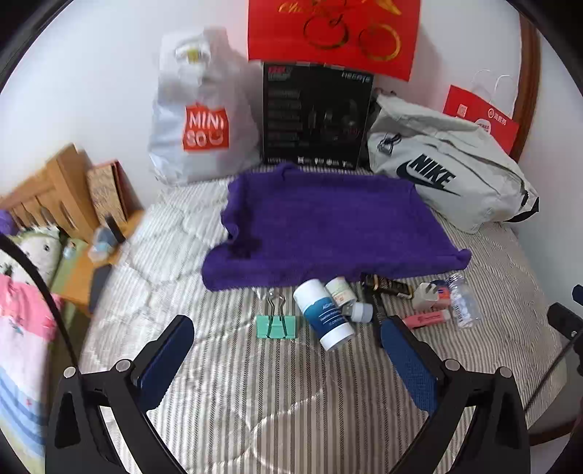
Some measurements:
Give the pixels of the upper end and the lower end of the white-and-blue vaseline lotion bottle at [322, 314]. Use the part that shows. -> [304, 282] and [341, 345]
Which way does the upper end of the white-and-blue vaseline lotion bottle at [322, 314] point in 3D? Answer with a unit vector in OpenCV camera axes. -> [-0.42, -0.66, 0.63]
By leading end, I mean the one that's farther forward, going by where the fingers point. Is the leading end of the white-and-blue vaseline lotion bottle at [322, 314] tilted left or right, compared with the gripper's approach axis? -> left
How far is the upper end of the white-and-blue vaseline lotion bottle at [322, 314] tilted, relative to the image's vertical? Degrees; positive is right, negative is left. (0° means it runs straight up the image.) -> -30
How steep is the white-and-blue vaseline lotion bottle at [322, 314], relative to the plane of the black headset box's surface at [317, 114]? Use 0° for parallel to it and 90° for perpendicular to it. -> 65 degrees
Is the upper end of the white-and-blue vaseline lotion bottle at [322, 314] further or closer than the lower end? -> further
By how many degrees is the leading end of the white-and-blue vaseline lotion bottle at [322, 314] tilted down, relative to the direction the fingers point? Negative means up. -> -34
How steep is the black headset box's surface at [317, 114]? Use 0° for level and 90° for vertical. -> 90 degrees
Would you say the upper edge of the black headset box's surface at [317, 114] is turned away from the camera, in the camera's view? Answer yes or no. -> no
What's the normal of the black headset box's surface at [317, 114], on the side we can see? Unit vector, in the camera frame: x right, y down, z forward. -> [0.00, 0.72, -0.69]
